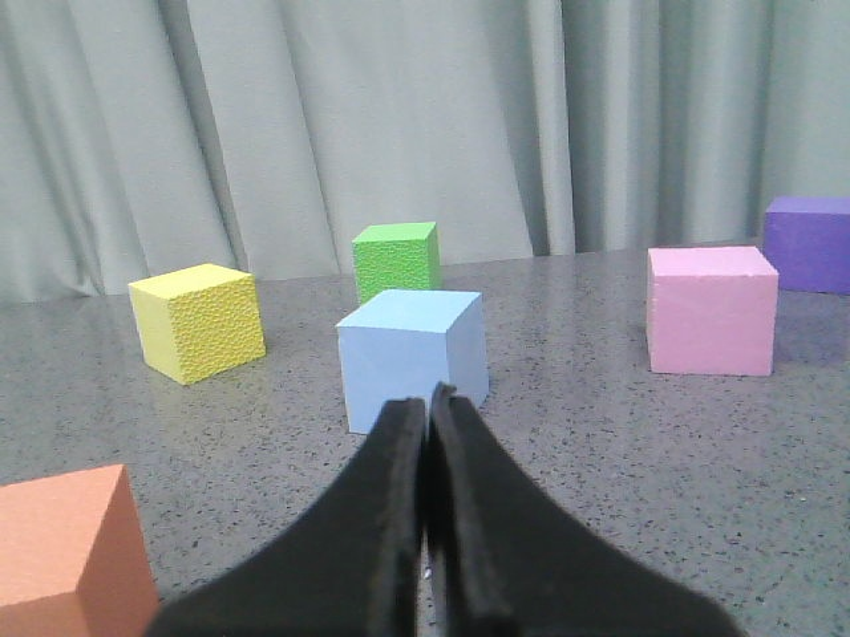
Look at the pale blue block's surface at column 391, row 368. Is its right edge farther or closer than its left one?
Closer
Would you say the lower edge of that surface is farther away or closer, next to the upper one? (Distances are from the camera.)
Farther away
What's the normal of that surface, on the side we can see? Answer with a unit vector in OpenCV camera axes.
x=-0.37, y=0.32, z=-0.87
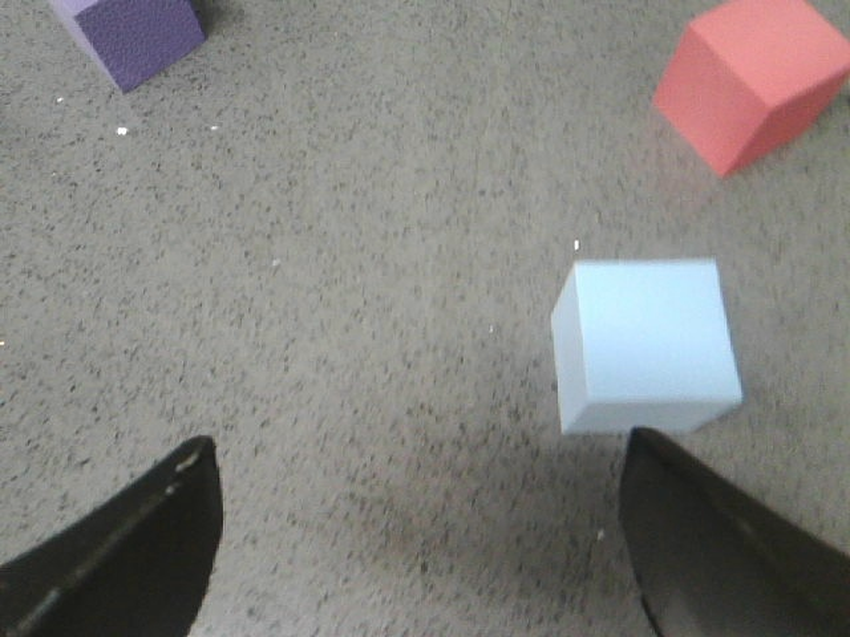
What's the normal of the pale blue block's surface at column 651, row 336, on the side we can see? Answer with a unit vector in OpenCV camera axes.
x=-0.01, y=-0.36, z=-0.93
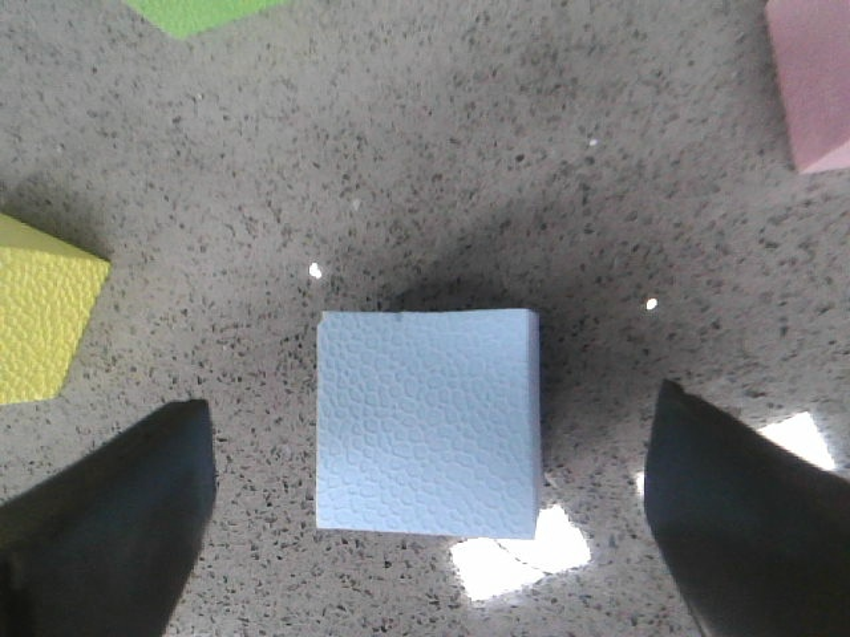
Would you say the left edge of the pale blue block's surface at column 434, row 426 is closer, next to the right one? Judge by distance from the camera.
No
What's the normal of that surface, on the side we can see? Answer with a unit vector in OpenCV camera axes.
x=-0.21, y=-0.04, z=-0.98
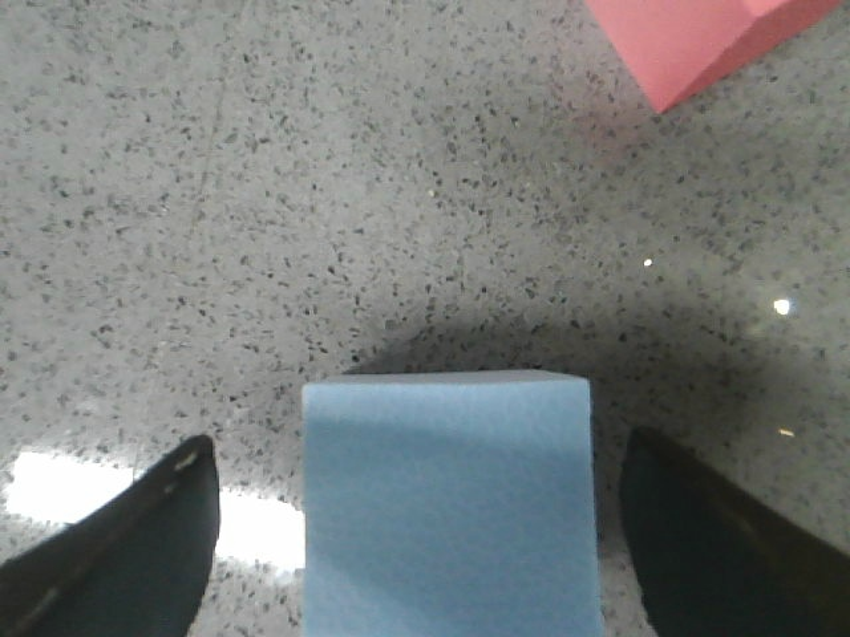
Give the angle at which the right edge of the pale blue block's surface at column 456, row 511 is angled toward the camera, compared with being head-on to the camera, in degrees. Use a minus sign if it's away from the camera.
-3
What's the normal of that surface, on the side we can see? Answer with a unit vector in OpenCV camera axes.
x=0.01, y=-0.08, z=-1.00
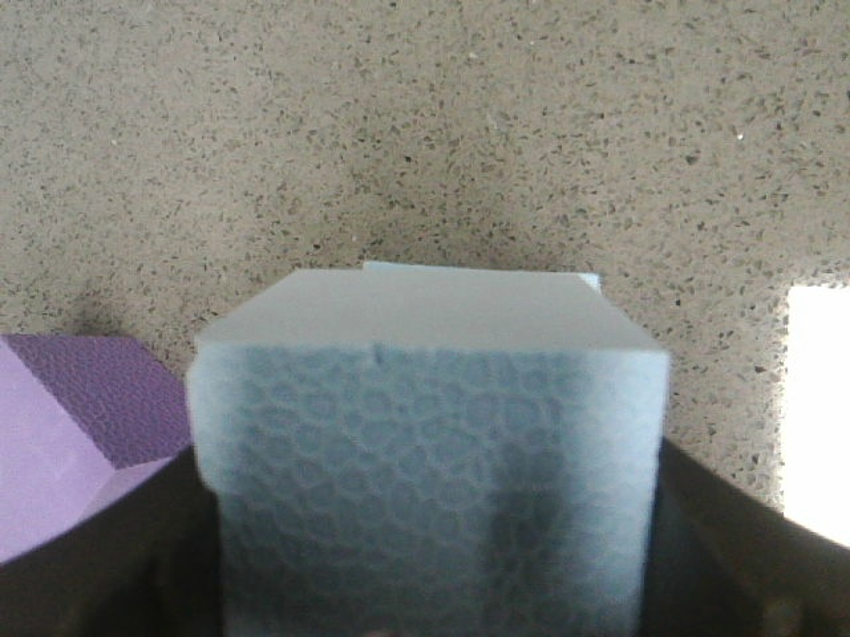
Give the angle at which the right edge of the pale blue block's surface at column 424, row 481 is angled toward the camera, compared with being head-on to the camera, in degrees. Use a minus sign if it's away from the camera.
0
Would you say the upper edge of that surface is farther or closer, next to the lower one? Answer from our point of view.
Closer
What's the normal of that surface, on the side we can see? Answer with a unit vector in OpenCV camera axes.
x=0.00, y=0.23, z=-0.97
